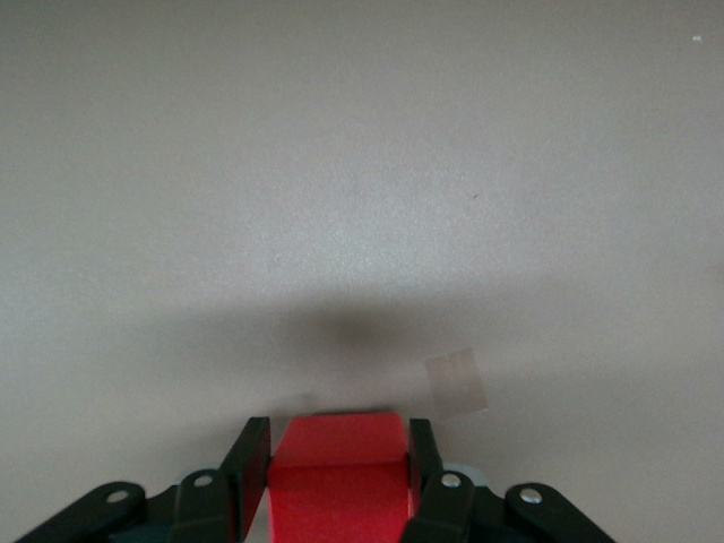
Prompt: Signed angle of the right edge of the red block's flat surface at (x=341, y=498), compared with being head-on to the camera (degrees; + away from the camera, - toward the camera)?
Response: -3

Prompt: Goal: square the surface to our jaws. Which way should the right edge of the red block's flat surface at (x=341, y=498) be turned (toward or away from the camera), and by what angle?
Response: 0°

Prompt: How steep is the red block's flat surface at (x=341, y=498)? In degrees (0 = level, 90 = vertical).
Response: 1°

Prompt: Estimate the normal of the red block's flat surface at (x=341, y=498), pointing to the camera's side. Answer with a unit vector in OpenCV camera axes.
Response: x=0.00, y=-0.02, z=-1.00

